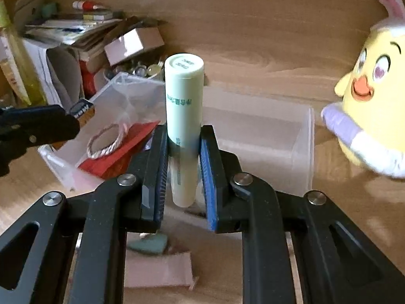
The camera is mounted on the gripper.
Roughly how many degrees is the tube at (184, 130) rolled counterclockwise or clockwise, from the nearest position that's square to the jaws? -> 0°
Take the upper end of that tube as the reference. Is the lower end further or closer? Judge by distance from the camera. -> Further
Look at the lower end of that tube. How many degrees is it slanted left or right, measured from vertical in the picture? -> Left by 1°
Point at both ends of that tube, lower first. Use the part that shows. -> (183, 207) and (184, 53)
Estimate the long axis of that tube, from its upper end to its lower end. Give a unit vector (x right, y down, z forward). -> x=-0.05, y=0.72, z=0.70
